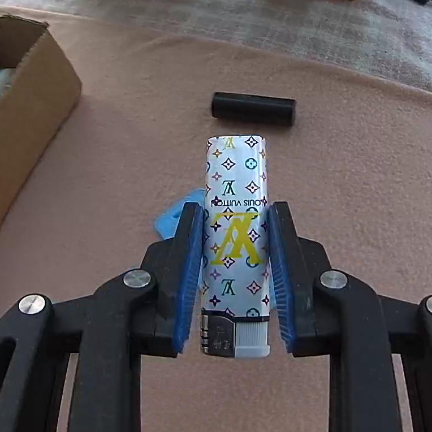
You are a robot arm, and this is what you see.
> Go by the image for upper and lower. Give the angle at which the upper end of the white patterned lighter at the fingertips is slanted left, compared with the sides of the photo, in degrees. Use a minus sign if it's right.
1
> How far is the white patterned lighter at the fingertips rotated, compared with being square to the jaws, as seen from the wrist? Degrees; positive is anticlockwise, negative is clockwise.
2
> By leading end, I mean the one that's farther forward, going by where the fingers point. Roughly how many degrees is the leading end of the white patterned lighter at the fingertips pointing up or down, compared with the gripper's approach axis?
Up by 47 degrees.
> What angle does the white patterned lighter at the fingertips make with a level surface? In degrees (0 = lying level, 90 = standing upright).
7 degrees.
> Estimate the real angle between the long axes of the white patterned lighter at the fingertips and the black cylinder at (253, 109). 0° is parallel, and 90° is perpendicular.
76 degrees.
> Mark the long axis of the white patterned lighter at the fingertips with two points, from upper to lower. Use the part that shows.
(233, 135) and (237, 357)
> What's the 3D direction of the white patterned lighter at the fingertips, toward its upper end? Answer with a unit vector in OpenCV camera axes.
[0.00, -0.98, 0.21]
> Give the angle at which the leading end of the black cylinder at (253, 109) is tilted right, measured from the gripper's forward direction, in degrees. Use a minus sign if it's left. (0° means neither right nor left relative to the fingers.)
-75
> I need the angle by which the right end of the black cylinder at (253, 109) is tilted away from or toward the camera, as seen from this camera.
Toward the camera by 11 degrees.
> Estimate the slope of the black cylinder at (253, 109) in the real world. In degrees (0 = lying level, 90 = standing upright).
0 degrees.
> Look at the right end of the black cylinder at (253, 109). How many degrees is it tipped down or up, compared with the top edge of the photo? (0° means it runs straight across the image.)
Down by 7 degrees.
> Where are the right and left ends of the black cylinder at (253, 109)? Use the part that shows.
(295, 114) and (211, 103)
